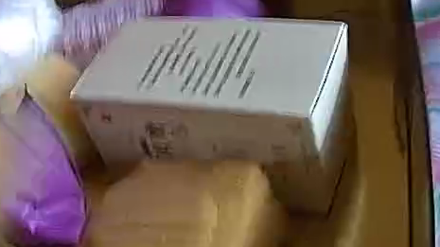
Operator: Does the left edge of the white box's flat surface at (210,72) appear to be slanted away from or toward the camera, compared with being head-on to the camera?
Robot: Away
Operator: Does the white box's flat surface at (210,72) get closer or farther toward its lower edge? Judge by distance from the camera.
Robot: Closer
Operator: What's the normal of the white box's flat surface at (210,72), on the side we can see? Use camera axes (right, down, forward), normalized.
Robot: x=-0.24, y=-0.67, z=-0.71
